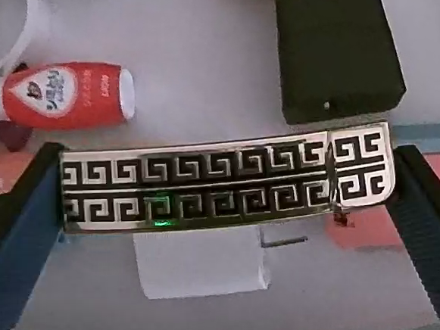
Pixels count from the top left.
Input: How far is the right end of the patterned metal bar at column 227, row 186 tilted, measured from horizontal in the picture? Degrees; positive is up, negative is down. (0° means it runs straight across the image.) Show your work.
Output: Ends: right column 394, row 158; left column 60, row 199
Result: 7
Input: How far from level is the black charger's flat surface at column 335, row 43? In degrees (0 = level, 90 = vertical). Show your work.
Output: Normal (right, down, forward): [-0.20, -0.12, -0.97]
Up: [-0.20, -0.07, -0.98]
Result: 3 degrees
